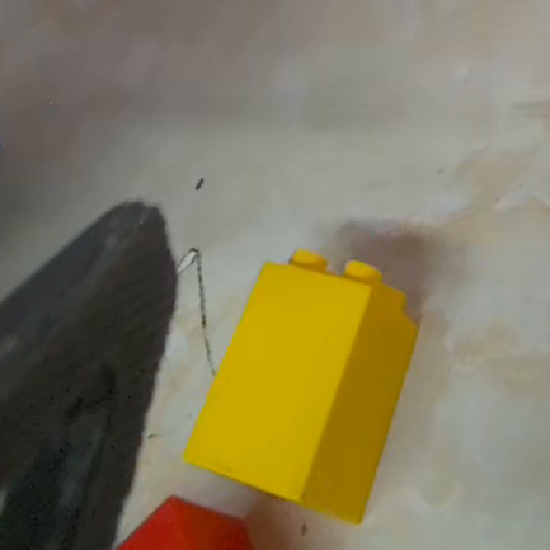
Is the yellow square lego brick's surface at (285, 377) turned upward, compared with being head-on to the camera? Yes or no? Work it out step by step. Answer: Normal (right, down, forward): [-0.49, -0.32, -0.81]
Result: yes
